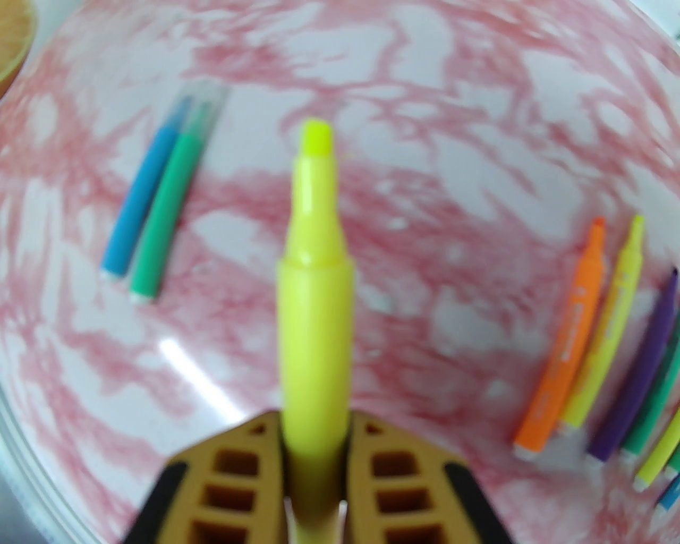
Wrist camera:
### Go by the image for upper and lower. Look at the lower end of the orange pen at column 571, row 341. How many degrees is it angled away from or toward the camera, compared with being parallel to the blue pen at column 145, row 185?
toward by 3 degrees

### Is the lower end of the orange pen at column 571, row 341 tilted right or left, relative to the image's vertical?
left

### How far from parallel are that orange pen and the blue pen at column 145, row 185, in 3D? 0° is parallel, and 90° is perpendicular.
5 degrees

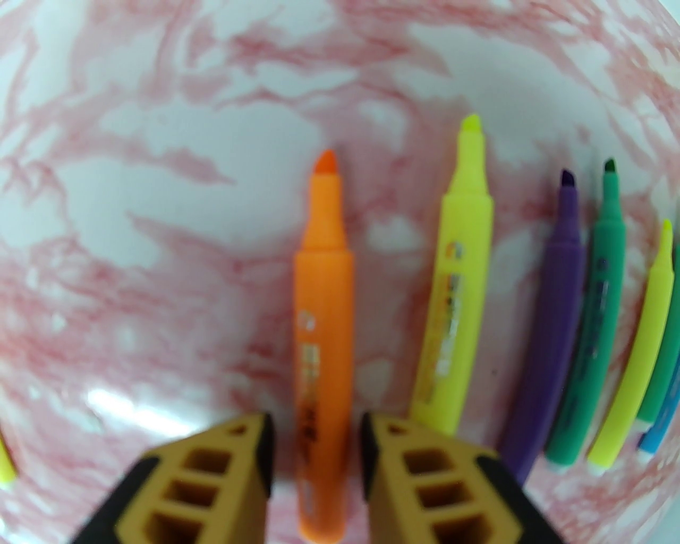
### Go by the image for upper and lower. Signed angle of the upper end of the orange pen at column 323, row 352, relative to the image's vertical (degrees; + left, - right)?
-1

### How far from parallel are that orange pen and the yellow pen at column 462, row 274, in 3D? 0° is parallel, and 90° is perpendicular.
8 degrees

